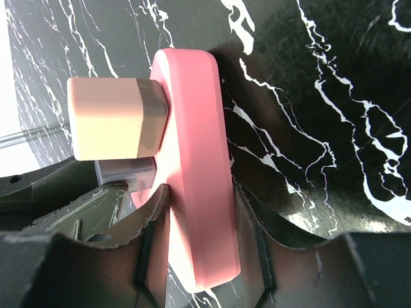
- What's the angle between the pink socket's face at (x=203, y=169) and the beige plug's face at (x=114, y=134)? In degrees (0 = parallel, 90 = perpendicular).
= 50 deg
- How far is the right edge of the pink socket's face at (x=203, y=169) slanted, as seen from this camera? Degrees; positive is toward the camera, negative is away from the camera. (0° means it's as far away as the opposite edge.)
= -14
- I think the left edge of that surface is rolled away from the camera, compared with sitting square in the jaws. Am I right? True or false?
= False
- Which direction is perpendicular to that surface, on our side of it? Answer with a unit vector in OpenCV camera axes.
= (0.26, -0.01, -0.97)
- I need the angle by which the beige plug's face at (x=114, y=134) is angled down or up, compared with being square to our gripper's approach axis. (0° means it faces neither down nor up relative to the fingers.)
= 3 deg down
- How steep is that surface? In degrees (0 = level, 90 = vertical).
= 67 deg
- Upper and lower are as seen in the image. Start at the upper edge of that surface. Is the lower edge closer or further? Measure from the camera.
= Further
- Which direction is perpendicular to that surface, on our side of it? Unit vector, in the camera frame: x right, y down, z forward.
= (0.32, 0.74, -0.59)
